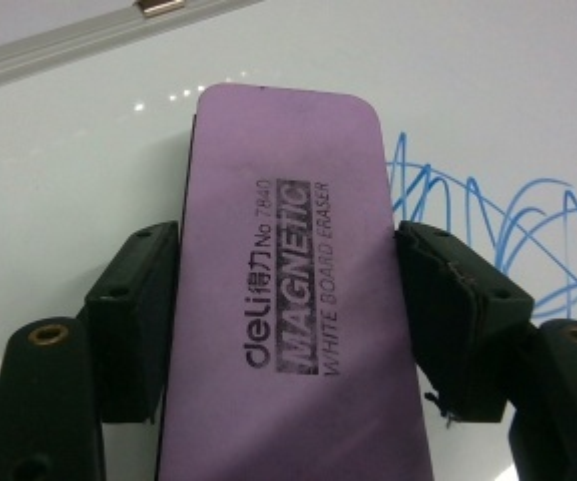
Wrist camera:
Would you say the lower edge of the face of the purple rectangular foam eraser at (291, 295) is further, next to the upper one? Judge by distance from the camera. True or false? False.
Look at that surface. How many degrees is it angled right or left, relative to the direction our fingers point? Right by 7°.
